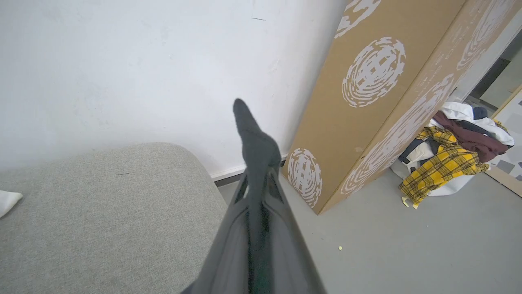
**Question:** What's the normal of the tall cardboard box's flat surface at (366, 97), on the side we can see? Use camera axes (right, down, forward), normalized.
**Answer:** (-0.84, 0.23, -0.50)

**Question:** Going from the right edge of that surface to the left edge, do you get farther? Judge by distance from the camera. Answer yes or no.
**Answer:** Yes.

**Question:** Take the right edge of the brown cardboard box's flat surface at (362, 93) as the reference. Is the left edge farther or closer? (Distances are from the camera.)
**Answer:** Farther.

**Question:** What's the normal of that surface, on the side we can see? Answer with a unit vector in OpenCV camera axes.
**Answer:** (-0.84, 0.23, -0.50)

